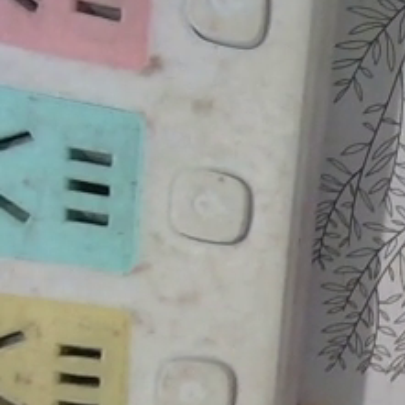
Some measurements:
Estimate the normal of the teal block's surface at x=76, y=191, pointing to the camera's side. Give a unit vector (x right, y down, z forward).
x=-0.23, y=-0.03, z=-0.97
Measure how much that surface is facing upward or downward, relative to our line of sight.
Up by 2°
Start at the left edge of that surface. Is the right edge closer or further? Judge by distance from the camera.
Closer
